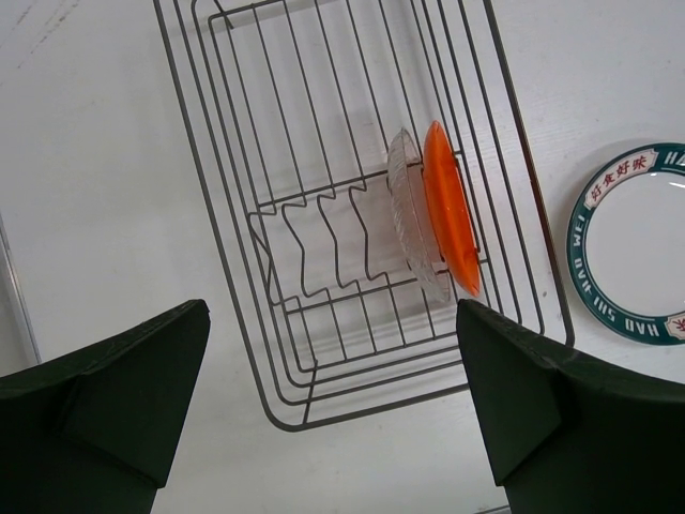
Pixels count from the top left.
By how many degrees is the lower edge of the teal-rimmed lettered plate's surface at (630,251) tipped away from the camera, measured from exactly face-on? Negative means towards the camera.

0

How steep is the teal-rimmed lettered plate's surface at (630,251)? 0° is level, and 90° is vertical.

0 degrees.

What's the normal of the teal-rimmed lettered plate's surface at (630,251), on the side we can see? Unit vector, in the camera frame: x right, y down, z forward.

x=0.00, y=0.01, z=-1.00

